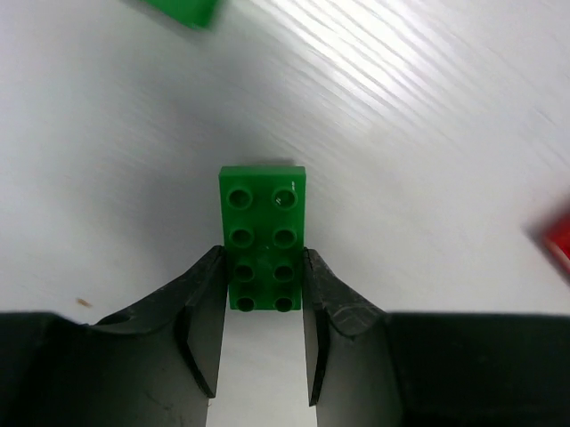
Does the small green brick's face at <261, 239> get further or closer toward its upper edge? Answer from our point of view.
Closer
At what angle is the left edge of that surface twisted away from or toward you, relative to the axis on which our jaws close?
1° toward me
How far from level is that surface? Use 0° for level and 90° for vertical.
3°
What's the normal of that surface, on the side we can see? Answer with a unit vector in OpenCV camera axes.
(0.03, 0.42, -0.91)
